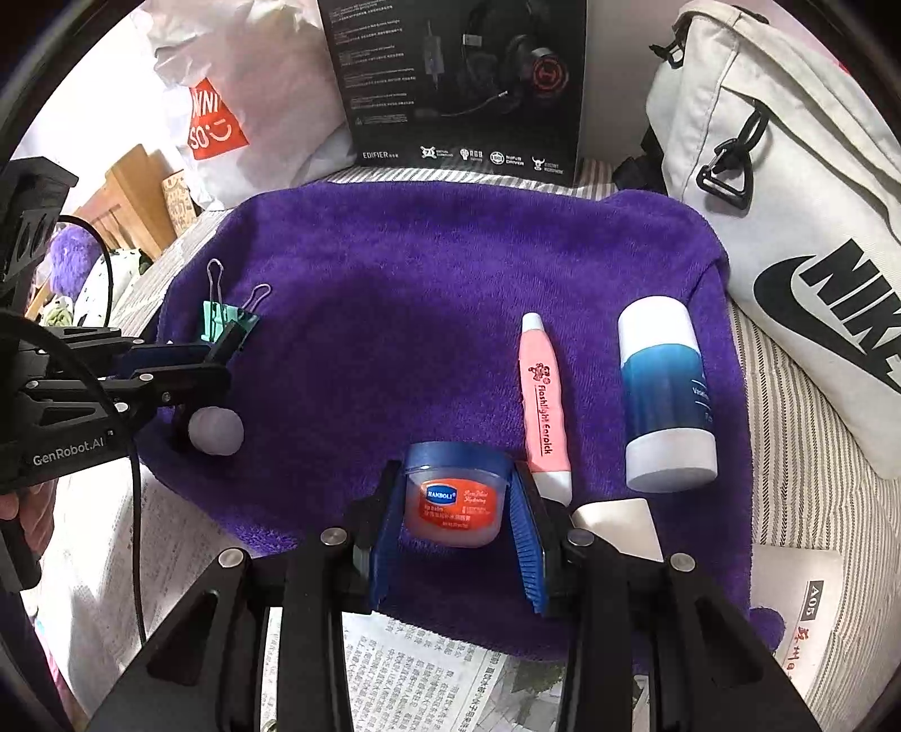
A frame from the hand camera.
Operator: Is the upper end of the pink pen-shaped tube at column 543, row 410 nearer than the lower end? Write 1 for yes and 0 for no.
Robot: 0
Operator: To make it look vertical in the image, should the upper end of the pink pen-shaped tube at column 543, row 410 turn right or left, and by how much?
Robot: Turn it right by 7°.
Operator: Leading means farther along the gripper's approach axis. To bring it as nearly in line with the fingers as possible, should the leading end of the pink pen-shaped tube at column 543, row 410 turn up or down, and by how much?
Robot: Turn it down by 46°.
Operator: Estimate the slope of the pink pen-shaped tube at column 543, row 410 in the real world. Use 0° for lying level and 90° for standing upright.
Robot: 1°.
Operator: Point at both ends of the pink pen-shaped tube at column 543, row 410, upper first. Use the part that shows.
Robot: column 530, row 313 and column 553, row 507
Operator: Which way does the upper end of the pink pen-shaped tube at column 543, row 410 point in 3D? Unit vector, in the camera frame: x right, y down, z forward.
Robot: x=0.01, y=-0.84, z=0.53
